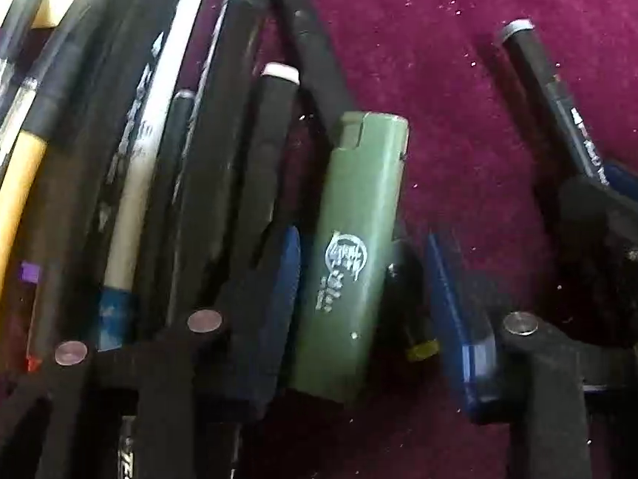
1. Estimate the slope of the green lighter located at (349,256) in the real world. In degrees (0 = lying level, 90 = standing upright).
11°
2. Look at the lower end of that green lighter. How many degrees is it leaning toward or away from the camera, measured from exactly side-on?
toward by 2°
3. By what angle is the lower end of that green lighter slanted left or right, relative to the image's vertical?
left by 11°
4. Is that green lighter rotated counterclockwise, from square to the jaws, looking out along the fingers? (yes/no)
no
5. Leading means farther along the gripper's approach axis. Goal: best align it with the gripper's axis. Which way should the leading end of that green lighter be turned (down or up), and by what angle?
turn it down by 55°
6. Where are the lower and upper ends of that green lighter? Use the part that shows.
(321,398) and (376,112)
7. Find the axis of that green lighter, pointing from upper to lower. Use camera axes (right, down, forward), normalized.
(-0.20, 0.98, -0.06)
